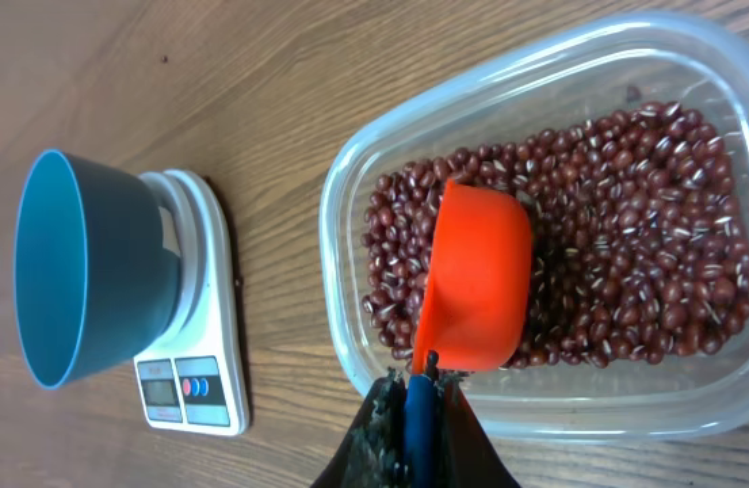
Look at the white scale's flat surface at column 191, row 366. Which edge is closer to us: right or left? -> Right.
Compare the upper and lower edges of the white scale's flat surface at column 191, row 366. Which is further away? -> Lower.
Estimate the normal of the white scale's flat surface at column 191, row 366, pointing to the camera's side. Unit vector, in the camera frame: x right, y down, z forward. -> (-0.65, 0.09, -0.75)
